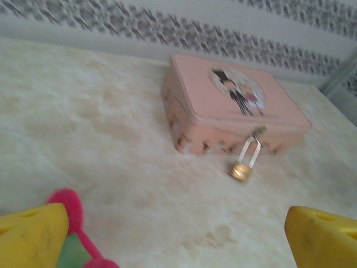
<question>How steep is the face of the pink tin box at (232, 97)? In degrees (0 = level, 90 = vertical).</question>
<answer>0 deg</answer>
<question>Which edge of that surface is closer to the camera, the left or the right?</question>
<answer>left</answer>
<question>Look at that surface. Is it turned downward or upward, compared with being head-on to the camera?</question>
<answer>up</answer>
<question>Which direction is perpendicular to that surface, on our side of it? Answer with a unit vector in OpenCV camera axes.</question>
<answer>(0.31, -0.66, -0.69)</answer>
